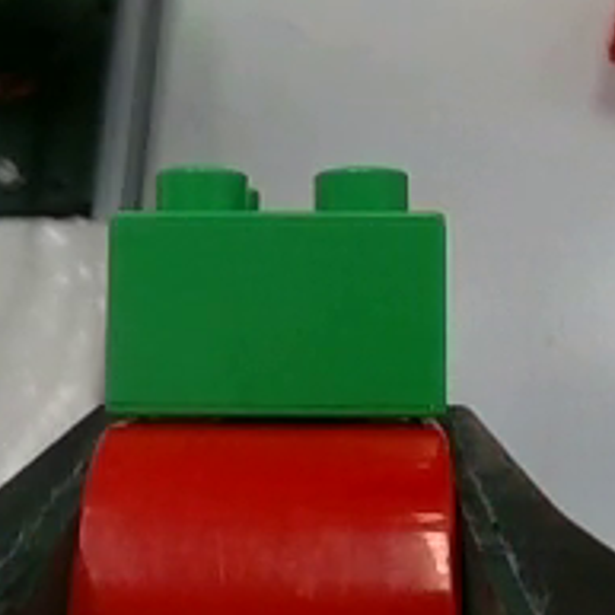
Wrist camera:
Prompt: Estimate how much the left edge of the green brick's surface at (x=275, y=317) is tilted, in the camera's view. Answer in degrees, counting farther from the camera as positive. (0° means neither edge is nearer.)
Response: 3

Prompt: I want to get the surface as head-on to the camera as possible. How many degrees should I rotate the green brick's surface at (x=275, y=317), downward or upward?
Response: turn it downward by 1 degree

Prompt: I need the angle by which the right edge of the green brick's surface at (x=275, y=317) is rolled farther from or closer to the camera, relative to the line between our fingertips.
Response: 0 degrees

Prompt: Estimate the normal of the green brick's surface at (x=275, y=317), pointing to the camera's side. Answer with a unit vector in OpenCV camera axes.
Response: [-0.03, -0.03, -1.00]

